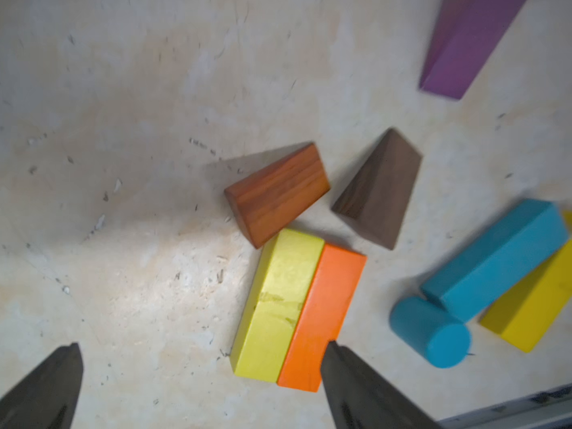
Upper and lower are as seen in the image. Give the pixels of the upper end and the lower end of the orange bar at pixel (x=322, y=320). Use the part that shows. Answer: (x=350, y=250) and (x=292, y=395)
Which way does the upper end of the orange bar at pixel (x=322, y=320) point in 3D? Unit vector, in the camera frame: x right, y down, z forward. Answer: x=0.35, y=-0.93, z=-0.04
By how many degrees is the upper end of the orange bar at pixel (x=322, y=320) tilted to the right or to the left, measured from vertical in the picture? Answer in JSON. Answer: {"direction": "right", "degrees": 22}
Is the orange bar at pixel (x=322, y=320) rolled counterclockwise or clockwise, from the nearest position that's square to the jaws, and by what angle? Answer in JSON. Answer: {"direction": "CW", "degrees": 20}
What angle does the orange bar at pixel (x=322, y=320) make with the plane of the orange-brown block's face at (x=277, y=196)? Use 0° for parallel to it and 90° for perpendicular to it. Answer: 12 deg.
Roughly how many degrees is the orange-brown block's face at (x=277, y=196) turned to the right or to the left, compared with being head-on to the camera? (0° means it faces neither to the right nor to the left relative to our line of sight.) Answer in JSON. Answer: {"direction": "right", "degrees": 38}
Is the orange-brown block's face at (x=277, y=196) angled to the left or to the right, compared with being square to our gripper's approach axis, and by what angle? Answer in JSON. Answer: {"direction": "right", "degrees": 23}
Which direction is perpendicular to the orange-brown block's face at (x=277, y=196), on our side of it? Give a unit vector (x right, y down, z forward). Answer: x=0.64, y=0.05, z=-0.77
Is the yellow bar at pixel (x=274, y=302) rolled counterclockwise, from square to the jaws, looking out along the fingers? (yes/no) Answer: No.
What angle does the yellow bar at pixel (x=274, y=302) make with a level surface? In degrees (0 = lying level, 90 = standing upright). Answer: 0 deg.
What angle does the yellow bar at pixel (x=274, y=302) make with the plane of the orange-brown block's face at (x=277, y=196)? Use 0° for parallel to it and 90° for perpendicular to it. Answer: 12 deg.
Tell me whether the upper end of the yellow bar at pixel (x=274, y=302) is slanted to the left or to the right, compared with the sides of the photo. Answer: Right.
